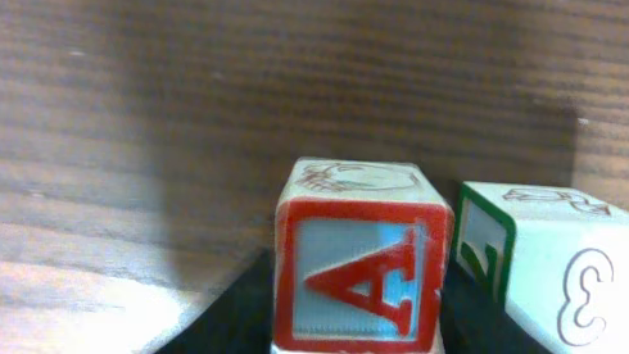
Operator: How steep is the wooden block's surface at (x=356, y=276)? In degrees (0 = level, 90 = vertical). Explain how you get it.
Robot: Normal (right, down, forward): [-0.04, 0.21, -0.98]
Up: [0.01, 0.25, -0.97]
Result: 4°
